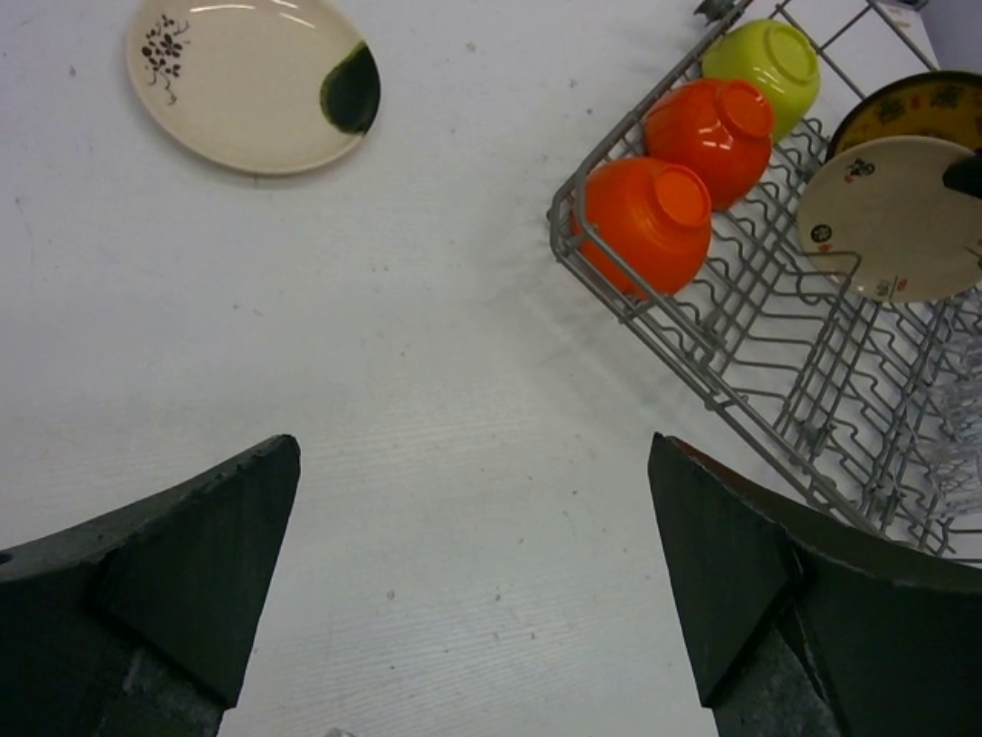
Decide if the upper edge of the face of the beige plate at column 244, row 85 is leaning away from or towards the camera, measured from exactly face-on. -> away
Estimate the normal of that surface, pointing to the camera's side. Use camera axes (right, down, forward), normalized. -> x=0.35, y=-0.28, z=-0.89
